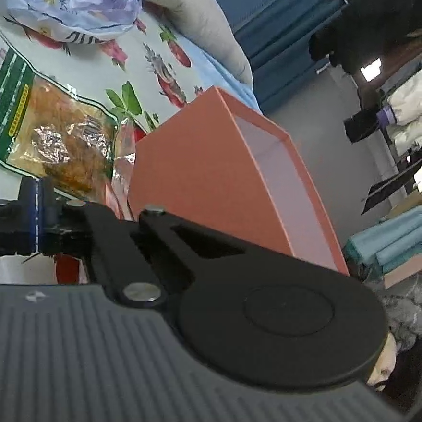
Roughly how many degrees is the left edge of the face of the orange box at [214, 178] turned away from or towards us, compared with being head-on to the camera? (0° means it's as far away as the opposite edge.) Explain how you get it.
Normal (right, down, forward): (-0.40, 0.01, -0.91)
Result: 24 deg away from us
